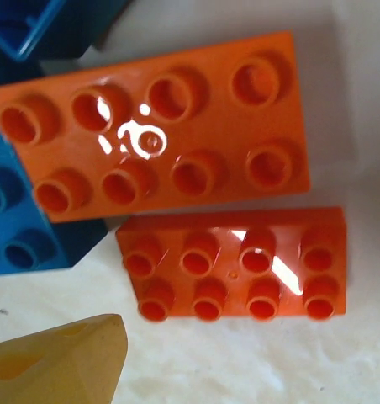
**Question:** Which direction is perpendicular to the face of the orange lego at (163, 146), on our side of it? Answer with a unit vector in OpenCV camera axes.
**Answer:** (-0.29, 0.40, -0.87)

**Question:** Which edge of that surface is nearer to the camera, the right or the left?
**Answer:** The right edge.

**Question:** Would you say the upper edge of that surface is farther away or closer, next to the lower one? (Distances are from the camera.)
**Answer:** Closer.

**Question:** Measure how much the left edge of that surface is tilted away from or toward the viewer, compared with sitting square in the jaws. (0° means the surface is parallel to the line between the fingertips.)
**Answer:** 5° away from the viewer.

